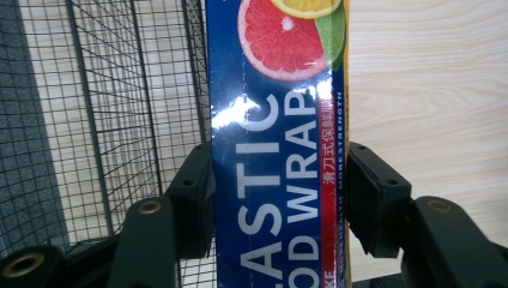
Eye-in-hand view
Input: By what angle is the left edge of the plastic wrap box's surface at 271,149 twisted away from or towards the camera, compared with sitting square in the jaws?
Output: away by 3 degrees
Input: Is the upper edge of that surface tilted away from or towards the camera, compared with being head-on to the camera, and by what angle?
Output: towards by 4 degrees
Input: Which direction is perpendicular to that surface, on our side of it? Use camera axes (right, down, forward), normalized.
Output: (-0.05, 0.05, -1.00)
